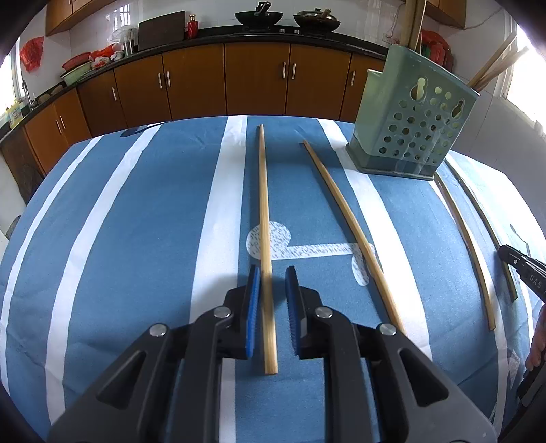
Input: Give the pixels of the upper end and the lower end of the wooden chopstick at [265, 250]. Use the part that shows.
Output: [261, 124] and [271, 374]
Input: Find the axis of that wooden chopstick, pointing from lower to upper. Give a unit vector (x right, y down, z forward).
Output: x=-0.05, y=-0.78, z=0.63
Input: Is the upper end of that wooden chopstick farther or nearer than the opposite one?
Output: Farther.
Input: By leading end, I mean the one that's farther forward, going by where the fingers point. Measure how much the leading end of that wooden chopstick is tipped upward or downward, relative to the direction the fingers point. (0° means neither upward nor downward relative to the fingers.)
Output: 36° up.
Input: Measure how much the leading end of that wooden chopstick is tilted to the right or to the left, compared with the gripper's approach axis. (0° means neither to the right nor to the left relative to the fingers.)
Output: 3° left.
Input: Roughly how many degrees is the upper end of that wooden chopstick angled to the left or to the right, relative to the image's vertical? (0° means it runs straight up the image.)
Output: 2° left.
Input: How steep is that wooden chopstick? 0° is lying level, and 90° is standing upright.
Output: 0°.
